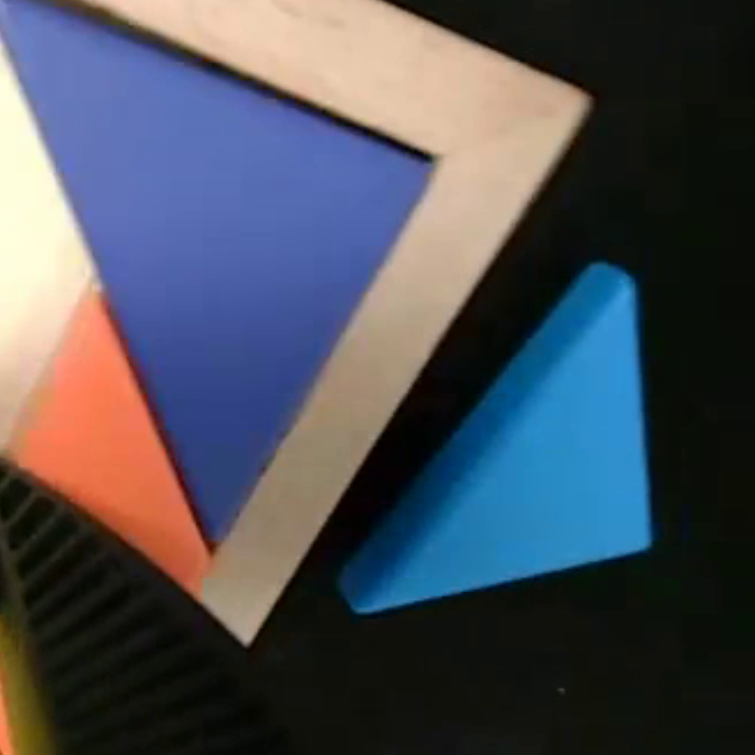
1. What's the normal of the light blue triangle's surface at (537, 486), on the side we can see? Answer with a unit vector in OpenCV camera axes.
x=0.25, y=0.41, z=-0.88
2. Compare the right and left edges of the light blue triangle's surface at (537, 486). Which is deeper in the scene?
The right edge.
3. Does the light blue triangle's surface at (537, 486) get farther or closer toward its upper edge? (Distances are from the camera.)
Closer.
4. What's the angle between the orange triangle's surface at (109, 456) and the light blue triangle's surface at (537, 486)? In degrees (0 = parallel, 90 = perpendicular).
5°.
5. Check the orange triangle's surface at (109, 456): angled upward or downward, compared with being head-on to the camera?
Downward.
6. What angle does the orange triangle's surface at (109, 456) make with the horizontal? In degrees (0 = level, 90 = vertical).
6°.
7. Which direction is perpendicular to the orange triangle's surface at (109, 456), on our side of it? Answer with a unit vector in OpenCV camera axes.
x=0.17, y=0.43, z=-0.89
